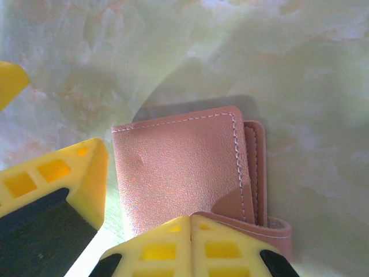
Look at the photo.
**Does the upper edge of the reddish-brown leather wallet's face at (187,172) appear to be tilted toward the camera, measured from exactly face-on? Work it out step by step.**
Normal (right, down, forward): [-0.45, 0.08, -0.89]
Result: Yes.

